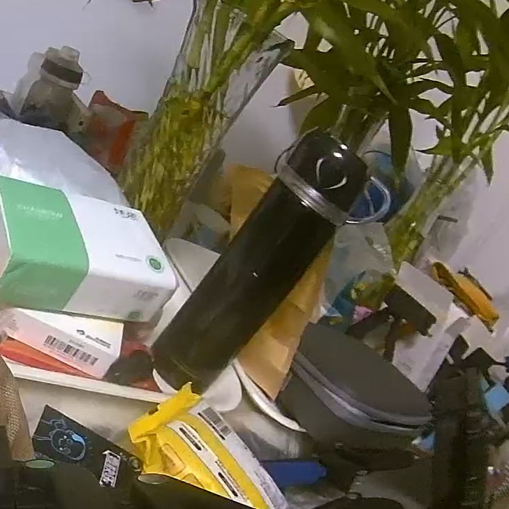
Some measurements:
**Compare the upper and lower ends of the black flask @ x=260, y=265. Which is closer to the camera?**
Upper

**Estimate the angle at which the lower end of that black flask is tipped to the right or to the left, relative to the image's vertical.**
36 deg left

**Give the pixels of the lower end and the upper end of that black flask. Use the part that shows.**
x=167, y=383 and x=342, y=142

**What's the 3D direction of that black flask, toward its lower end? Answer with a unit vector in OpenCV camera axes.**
x=-0.59, y=0.77, z=0.24

